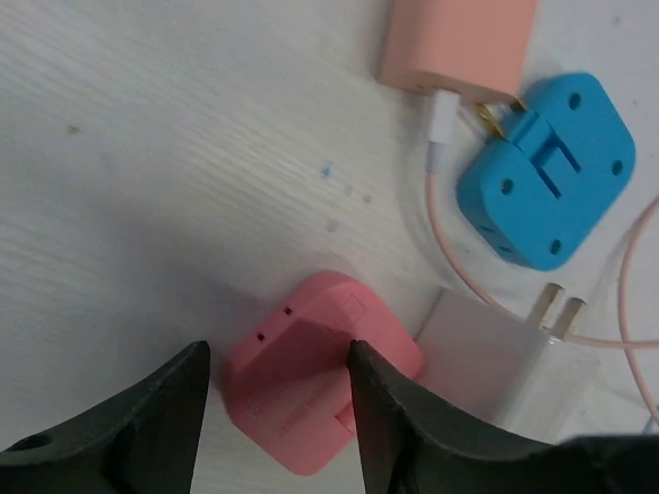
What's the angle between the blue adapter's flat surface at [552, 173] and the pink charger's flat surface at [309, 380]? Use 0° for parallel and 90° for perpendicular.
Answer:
0°
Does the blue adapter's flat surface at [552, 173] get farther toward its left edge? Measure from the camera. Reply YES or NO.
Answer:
NO
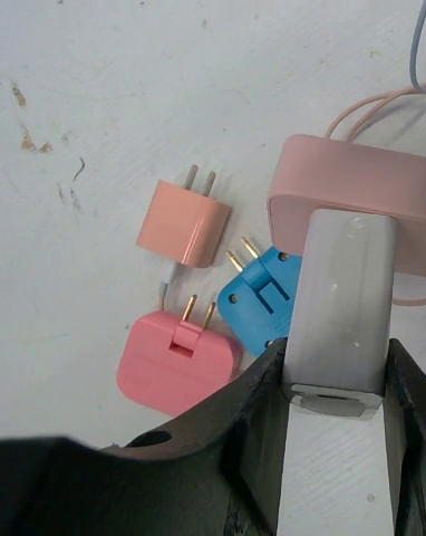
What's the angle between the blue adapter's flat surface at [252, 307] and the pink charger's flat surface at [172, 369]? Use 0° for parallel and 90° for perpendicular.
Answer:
7°
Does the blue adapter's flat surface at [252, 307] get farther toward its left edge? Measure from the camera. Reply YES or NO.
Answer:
YES
